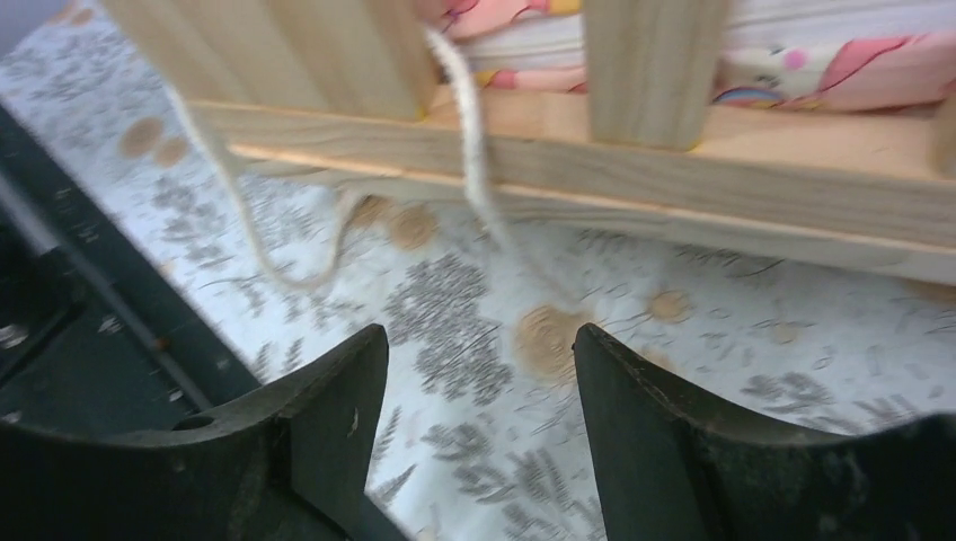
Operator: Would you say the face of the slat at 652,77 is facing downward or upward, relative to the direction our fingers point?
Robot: down
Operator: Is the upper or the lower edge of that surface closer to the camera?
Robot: the upper edge
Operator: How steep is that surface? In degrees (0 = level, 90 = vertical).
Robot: 90°
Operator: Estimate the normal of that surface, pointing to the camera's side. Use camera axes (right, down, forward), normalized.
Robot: x=-0.29, y=0.89, z=-0.35
